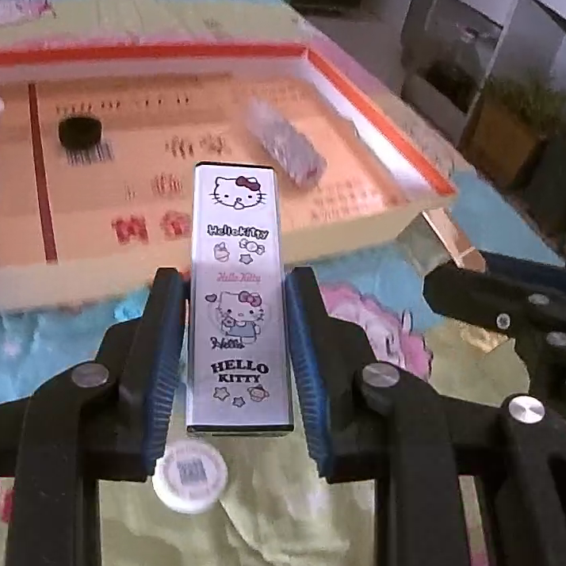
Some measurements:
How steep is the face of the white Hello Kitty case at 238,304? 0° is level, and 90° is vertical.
15 deg.
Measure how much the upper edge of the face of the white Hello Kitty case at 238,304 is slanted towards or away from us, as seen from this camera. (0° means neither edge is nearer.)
Away by 21 deg.
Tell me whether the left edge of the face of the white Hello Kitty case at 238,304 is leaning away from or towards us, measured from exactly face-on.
Towards.
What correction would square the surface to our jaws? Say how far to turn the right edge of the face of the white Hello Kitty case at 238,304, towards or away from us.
Turn it towards us by 7 deg.
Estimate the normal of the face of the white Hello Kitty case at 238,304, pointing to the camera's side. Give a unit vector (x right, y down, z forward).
x=0.22, y=-0.40, z=-0.89
